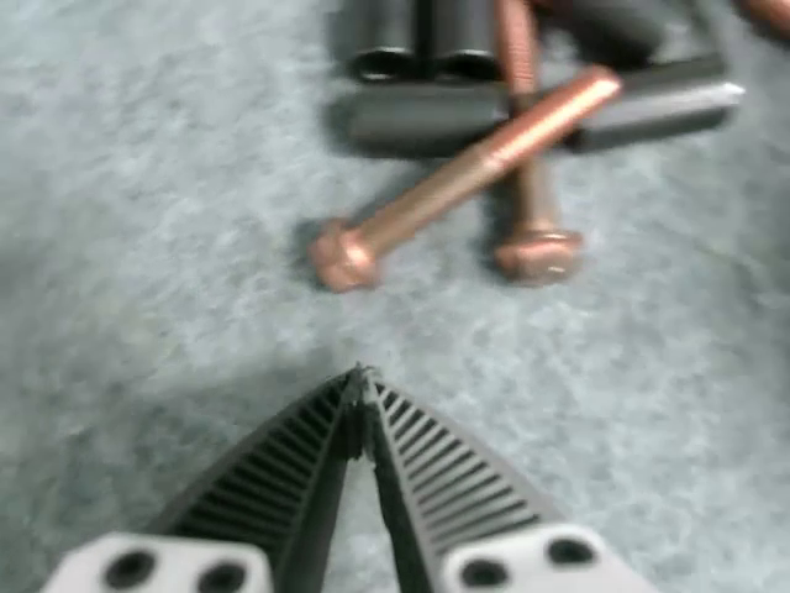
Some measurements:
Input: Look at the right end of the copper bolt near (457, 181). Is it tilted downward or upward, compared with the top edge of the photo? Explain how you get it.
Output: Ends: right (615, 72); left (318, 275)
Result: Upward.
